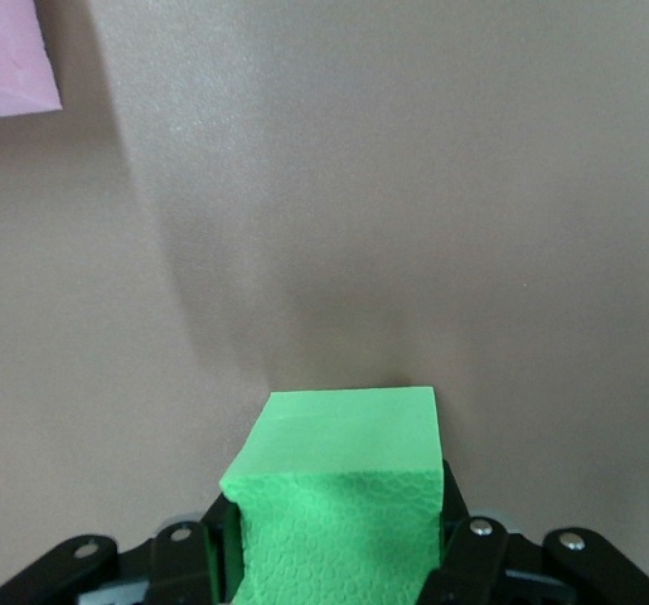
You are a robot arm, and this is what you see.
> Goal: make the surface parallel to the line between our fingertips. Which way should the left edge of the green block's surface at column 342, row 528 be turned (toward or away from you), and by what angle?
turn it toward me by 5 degrees
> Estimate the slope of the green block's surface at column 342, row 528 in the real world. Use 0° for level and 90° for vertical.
11 degrees
